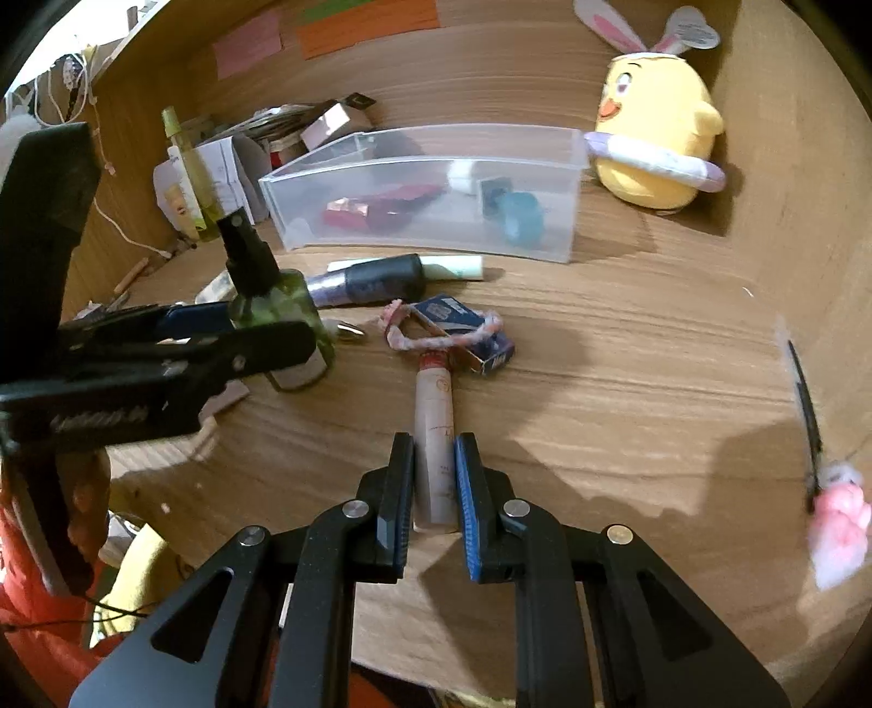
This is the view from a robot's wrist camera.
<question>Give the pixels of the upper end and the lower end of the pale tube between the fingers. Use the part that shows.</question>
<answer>(x=432, y=351) and (x=436, y=533)</answer>
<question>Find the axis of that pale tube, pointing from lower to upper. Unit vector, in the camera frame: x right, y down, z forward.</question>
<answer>x=-0.02, y=-0.67, z=0.74</answer>
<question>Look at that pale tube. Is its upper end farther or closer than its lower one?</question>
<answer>farther</answer>
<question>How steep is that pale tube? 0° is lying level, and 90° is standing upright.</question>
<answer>4°</answer>
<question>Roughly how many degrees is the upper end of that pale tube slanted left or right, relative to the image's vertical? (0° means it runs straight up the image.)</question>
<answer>1° left</answer>
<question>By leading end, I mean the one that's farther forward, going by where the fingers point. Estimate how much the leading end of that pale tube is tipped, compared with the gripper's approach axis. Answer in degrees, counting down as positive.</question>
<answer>-28</answer>
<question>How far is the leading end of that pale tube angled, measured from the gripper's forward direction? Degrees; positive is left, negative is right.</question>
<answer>1</answer>
